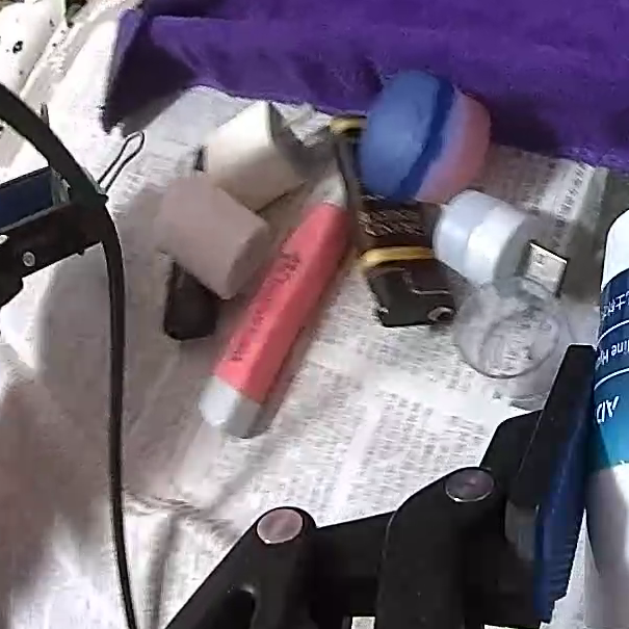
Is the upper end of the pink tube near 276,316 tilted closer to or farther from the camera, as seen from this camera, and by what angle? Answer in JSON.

{"direction": "farther", "degrees": 4}

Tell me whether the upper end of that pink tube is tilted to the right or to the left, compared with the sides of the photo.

Right

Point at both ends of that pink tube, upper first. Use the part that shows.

341,207 and 219,429

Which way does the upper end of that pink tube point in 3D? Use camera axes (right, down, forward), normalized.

(0.52, -0.85, 0.10)

